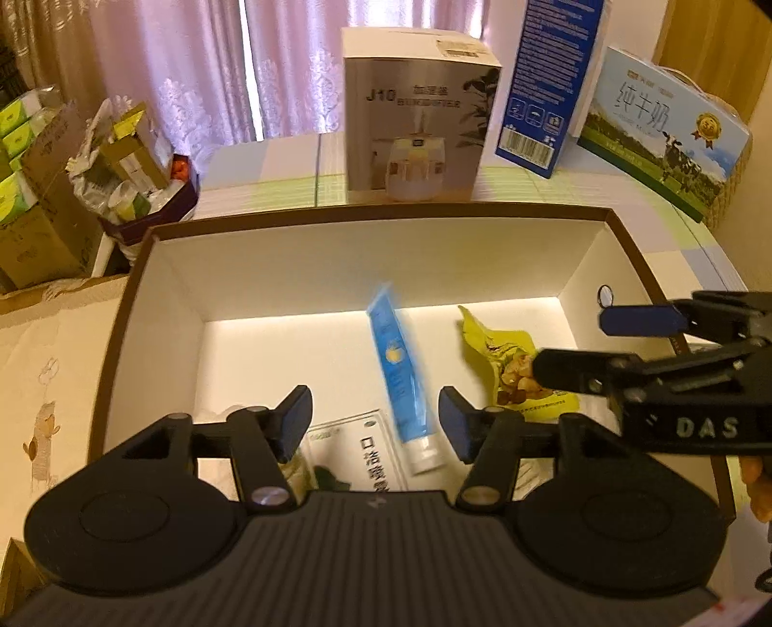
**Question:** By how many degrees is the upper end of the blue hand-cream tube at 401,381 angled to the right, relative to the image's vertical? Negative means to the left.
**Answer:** -17

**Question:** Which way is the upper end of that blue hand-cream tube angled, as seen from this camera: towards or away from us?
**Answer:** away from us

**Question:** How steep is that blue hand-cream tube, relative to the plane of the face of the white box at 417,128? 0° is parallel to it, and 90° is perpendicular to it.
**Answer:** 81°

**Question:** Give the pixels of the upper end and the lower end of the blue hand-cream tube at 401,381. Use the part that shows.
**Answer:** 374,290 and 427,470

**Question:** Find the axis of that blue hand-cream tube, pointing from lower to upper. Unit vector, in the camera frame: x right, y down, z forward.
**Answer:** x=-0.26, y=-0.84, z=0.48

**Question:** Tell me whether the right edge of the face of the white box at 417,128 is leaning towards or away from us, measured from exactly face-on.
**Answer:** away from us

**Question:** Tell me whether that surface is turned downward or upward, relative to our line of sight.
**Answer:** downward

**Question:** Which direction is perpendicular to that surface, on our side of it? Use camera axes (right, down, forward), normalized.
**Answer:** x=0.12, y=0.83, z=-0.54

